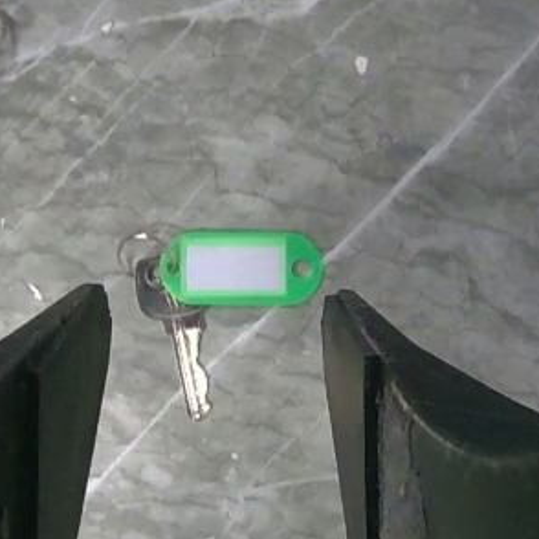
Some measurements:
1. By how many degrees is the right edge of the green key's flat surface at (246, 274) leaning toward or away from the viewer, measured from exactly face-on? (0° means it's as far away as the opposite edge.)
4° toward the viewer.
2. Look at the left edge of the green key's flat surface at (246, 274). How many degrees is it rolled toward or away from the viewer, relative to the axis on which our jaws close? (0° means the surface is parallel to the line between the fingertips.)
4° away from the viewer.
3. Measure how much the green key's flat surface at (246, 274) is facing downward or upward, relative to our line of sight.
3° downward.
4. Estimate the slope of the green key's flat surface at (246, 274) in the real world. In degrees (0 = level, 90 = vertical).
4°.
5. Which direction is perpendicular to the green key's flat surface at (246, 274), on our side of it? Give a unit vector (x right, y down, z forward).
(-0.03, 0.05, -1.00)
